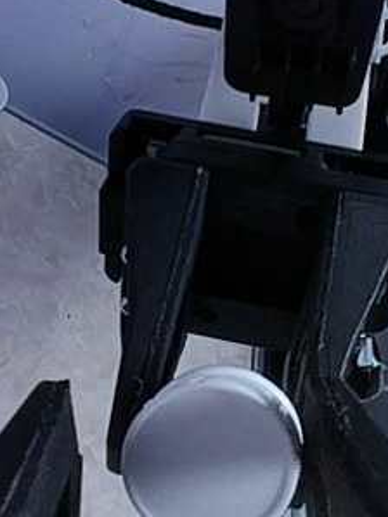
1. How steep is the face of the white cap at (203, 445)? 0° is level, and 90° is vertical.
54°
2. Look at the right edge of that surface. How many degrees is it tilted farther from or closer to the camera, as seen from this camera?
closer by 2°
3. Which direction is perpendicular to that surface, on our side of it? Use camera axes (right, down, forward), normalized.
[-0.05, -0.04, -1.00]
